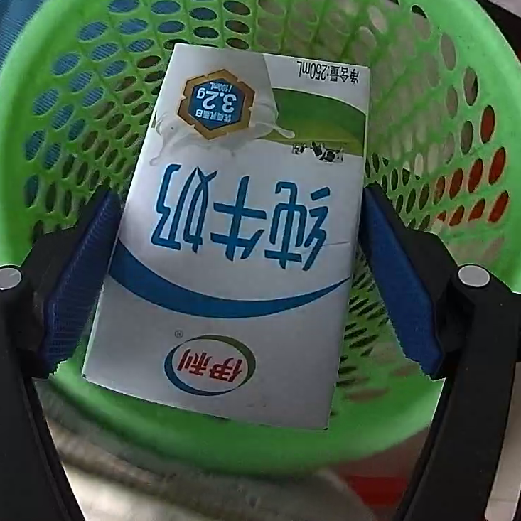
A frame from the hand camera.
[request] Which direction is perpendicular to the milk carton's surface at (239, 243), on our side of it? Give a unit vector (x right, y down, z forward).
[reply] [0.01, -0.15, -0.99]
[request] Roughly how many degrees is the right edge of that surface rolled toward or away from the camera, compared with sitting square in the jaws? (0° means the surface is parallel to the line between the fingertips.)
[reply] 4 degrees toward the camera.
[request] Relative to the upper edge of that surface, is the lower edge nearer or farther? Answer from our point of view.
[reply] Nearer.
